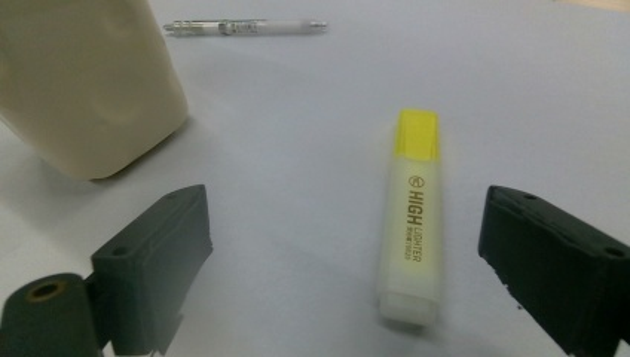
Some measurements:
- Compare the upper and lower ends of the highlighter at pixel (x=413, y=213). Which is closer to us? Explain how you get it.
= Ends: upper (x=417, y=109); lower (x=409, y=324)
Axis, lower to upper (right, down, forward): (0.22, -0.76, 0.61)
Result: Lower
